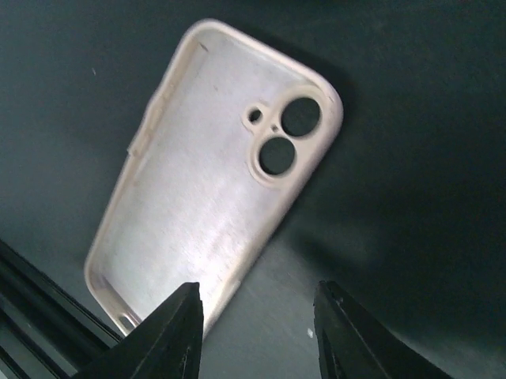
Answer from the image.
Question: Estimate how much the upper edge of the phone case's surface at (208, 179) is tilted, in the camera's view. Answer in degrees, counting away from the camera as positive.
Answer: -2

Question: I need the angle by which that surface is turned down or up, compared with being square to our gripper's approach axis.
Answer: up by 22°

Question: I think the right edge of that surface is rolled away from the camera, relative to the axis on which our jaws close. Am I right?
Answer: no

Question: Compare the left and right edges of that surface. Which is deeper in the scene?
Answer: left

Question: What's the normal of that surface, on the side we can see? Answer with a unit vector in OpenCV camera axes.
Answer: [-0.45, 0.06, -0.89]

